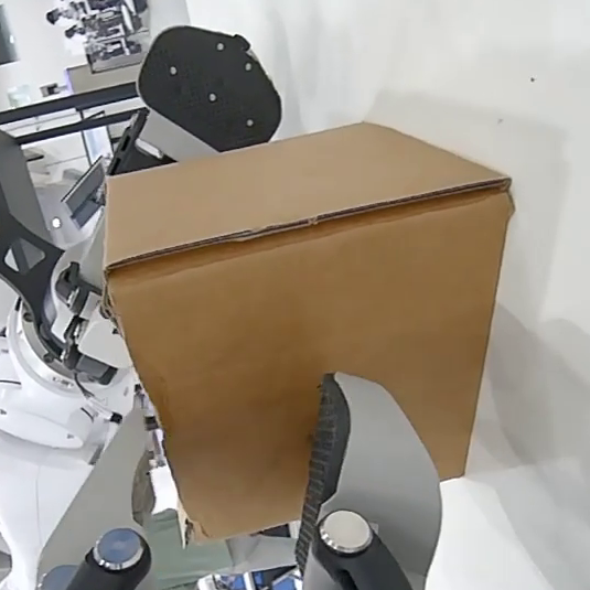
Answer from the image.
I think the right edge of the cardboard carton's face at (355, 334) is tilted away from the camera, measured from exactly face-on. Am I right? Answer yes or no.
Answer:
Yes
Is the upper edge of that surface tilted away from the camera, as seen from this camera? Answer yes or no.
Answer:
No
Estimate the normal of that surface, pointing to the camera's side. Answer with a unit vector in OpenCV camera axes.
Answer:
(0.30, 0.39, -0.87)
